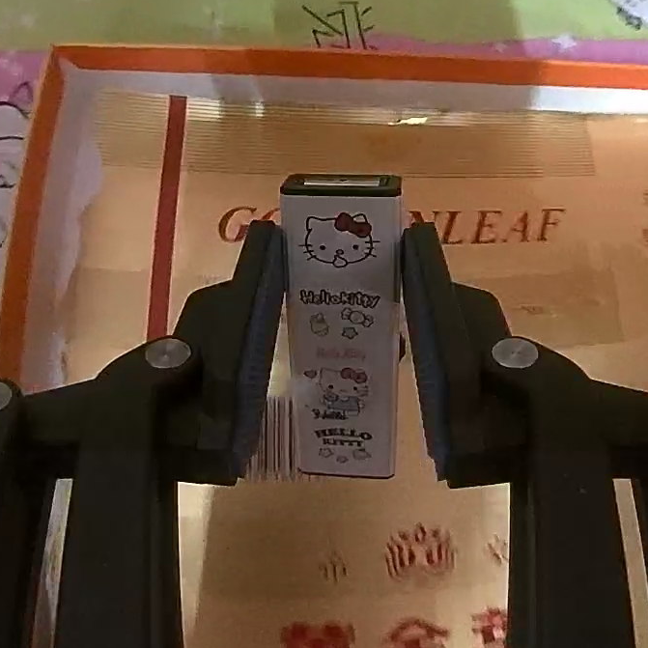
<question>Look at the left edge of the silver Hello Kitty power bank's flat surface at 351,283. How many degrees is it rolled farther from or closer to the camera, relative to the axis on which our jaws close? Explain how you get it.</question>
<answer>Normal (right, down, forward): x=-0.11, y=0.31, z=-0.94
Line between the fingertips: x=1.00, y=0.01, z=-0.02
Result: farther by 5°</answer>
